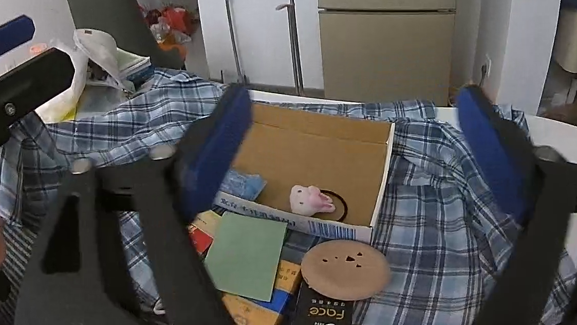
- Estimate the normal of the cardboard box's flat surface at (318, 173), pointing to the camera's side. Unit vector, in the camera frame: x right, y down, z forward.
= (-0.11, -0.71, -0.70)
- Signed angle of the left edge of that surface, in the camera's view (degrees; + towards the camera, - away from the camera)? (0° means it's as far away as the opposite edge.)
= -5
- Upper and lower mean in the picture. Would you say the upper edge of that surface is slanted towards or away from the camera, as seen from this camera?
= Away from the camera.
